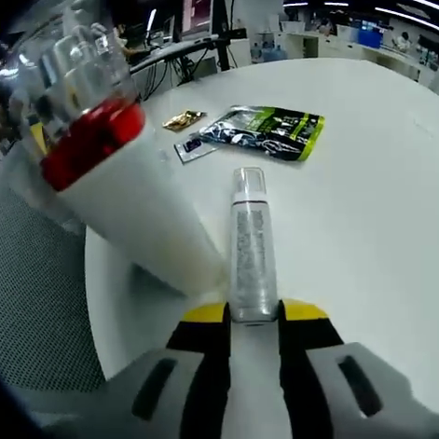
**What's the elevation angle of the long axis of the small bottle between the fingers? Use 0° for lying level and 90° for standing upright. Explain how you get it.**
Ends: lower (255,321); upper (247,168)
Axis, upper to lower (right, down, forward): (-0.05, 0.81, -0.59)
Up: (-0.25, -0.55, -0.80)
Result: 2 deg

